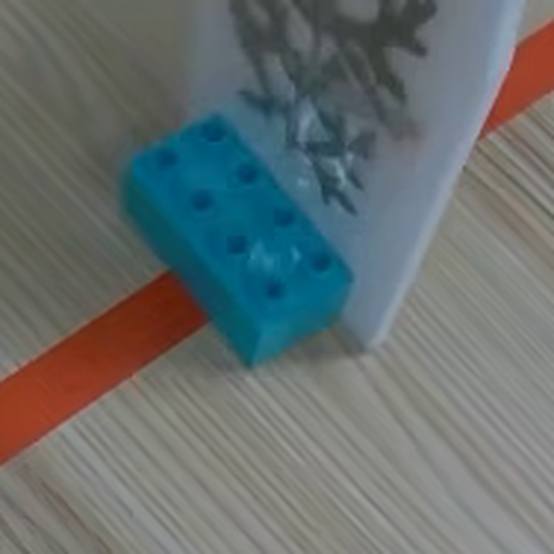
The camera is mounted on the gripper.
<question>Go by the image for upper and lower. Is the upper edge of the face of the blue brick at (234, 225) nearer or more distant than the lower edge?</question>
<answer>More distant.</answer>
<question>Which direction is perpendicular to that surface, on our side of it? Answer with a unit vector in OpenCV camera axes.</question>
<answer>(0.10, -0.48, -0.87)</answer>
